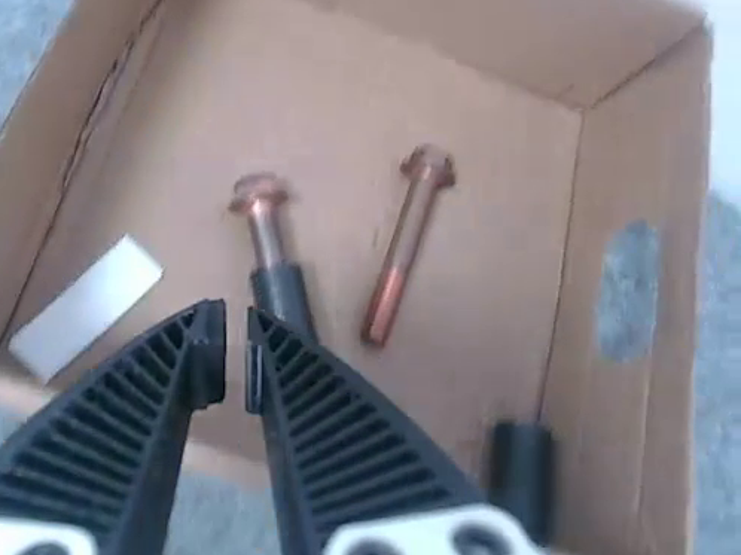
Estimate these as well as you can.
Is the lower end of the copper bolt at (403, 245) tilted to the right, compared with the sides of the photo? No
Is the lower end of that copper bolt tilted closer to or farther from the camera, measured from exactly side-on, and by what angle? 13° closer
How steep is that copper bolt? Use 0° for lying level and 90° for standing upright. 8°
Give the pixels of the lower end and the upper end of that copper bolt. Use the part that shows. (370, 344) and (437, 147)
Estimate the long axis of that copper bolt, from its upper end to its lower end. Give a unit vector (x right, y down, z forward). (-0.33, 0.93, -0.16)
